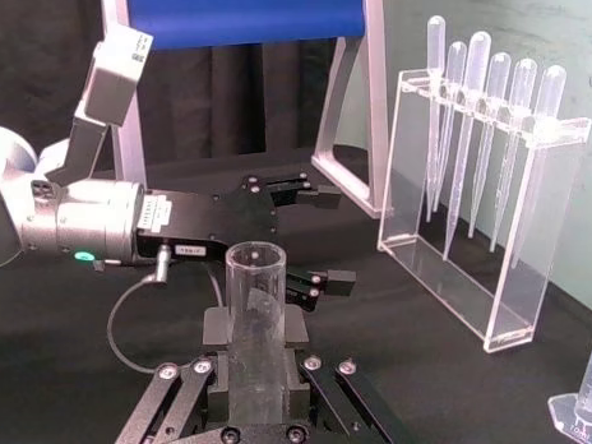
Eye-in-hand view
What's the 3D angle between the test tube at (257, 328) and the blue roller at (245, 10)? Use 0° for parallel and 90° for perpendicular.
85 deg
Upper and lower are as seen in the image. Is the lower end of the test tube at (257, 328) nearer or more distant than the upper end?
more distant
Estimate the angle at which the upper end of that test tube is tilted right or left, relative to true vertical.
2 deg left
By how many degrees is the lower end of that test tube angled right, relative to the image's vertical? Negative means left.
1
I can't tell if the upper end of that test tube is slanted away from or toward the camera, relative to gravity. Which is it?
away
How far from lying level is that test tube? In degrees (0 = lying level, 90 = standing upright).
68 deg
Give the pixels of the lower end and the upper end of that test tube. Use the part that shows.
(259, 424) and (255, 241)
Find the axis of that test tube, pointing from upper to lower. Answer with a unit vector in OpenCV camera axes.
x=0.01, y=0.99, z=0.17
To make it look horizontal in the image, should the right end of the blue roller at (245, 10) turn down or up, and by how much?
turn it 3 deg down
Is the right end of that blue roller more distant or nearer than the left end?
more distant
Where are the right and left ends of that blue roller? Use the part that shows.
(365, 4) and (128, 16)
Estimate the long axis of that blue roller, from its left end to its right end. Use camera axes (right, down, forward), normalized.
x=0.91, y=-0.17, z=0.38
